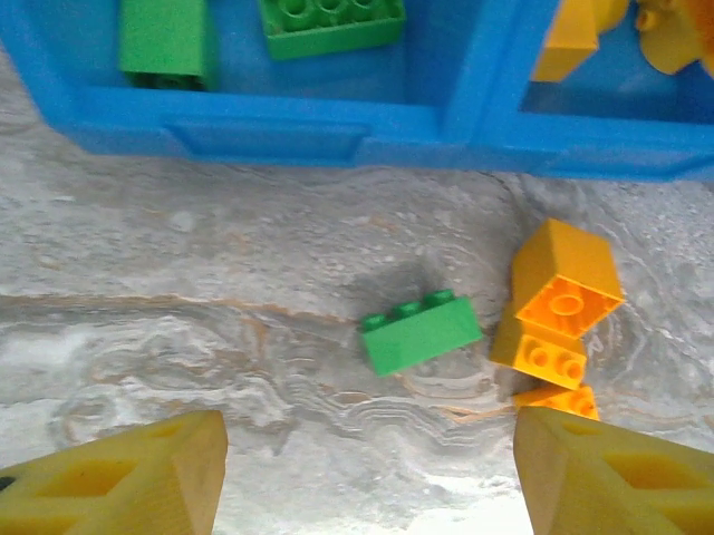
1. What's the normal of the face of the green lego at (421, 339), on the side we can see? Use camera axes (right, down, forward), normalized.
(0.10, -0.10, -0.99)
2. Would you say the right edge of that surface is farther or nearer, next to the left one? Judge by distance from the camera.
Farther
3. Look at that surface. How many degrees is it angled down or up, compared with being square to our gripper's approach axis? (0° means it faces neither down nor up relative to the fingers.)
31° up
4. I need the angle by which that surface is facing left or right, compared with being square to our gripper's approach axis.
9° right
